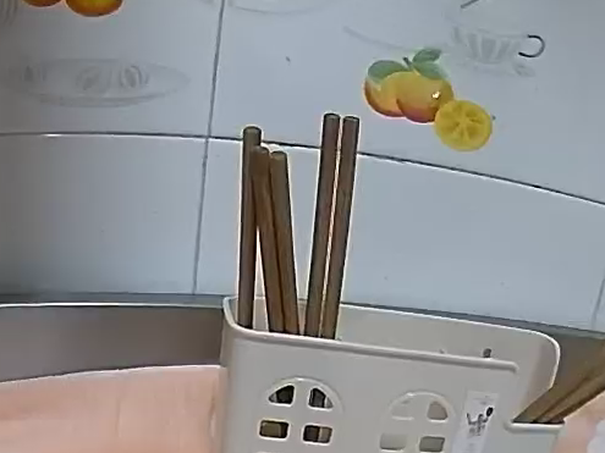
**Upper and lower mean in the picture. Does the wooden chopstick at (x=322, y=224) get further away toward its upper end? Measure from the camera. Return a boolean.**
False

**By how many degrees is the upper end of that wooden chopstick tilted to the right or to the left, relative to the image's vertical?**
To the right by 6 degrees.

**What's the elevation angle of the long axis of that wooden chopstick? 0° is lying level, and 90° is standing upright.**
82 degrees.

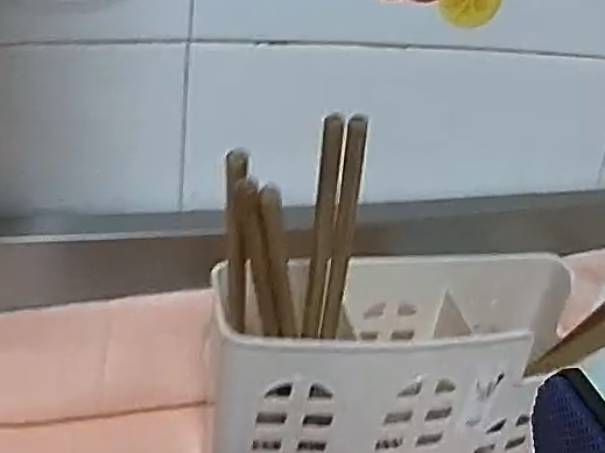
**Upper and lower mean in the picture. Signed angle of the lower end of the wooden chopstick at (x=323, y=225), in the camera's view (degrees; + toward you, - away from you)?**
-39

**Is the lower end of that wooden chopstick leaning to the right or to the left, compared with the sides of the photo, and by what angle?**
To the left by 6 degrees.

